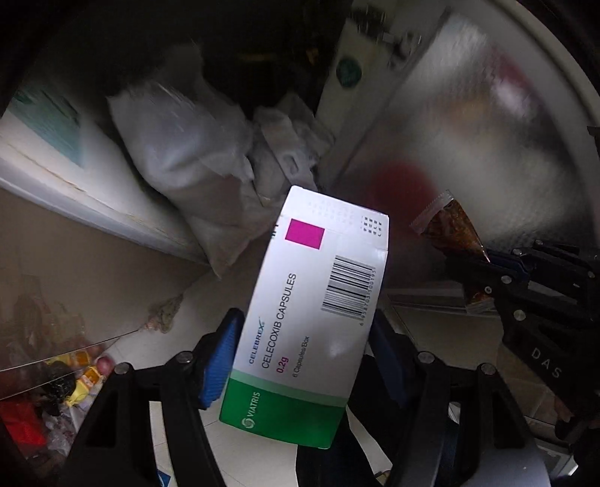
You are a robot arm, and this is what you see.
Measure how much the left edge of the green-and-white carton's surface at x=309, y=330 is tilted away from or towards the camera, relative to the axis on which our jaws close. towards by 1 deg
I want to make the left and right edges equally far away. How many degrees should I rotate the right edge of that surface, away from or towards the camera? turn it towards the camera by 4 deg
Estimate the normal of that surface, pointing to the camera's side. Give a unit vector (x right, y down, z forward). [0.02, -0.35, -0.94]
